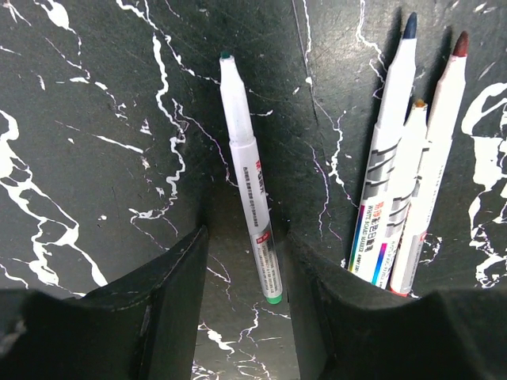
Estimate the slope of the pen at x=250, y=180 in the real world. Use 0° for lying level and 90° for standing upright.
3 degrees.
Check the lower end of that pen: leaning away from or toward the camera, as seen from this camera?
Away.
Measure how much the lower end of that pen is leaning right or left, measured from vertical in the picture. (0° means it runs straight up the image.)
11 degrees right.
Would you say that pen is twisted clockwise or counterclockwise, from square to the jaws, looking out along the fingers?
Counterclockwise.
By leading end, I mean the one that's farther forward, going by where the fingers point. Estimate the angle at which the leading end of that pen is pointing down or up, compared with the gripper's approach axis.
75 degrees up.
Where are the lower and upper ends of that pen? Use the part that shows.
x=274, y=303 and x=226, y=54
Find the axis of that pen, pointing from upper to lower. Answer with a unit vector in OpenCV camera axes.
x=0.15, y=0.82, z=0.56
